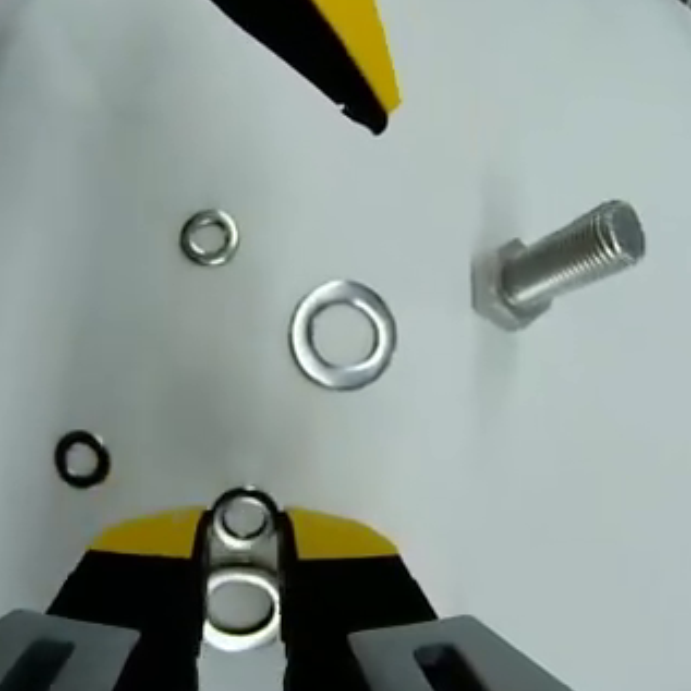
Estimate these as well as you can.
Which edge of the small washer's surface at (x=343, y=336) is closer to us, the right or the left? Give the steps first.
Normal (right, down, forward): (0.26, -0.12, -0.96)
Result: the left edge
